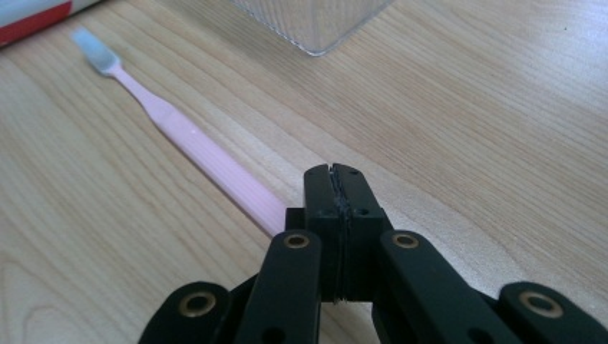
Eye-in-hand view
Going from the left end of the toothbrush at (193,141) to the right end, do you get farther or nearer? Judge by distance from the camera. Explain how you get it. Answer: Ends: right (285,227); left (76,31)
Axis, left to right (right, down, forward): (0.72, 0.59, -0.36)
Result: Nearer
